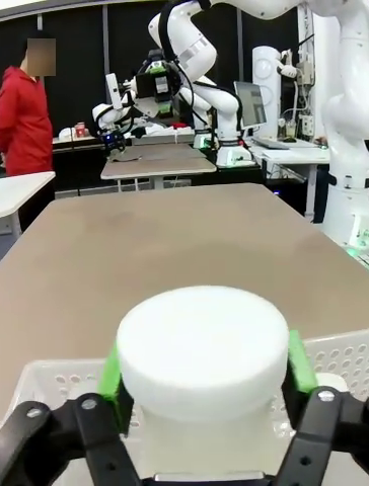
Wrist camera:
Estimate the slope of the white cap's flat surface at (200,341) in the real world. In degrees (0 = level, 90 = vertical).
2°.

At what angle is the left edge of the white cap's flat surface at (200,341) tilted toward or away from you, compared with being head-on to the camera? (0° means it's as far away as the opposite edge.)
5° away.

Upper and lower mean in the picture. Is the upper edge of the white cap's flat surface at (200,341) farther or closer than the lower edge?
Farther.

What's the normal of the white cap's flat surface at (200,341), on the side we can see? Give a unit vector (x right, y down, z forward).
[-0.06, -0.92, -0.40]

